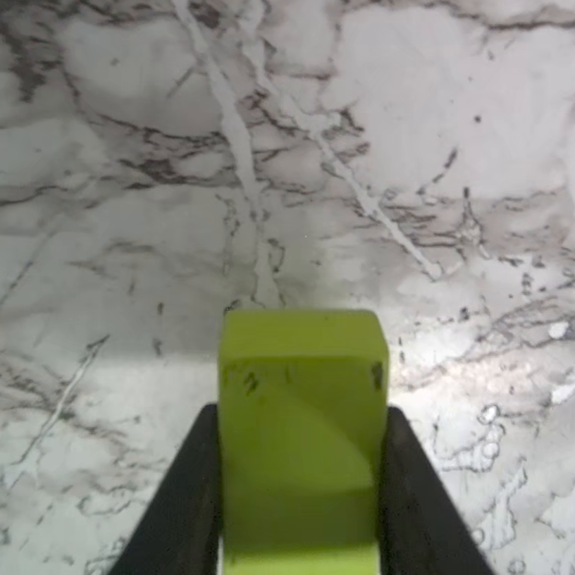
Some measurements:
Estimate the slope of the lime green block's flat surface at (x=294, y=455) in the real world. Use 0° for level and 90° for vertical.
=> 5 degrees
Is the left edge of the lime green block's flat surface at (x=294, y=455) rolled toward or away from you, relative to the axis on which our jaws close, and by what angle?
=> 0 degrees
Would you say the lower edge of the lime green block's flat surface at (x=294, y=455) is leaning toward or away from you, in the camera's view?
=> Away
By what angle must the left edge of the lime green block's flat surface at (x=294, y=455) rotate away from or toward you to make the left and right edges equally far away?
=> Turn it 1 degree away from me
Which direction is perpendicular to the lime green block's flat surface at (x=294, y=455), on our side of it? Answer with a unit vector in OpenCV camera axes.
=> x=0.00, y=0.34, z=-0.94
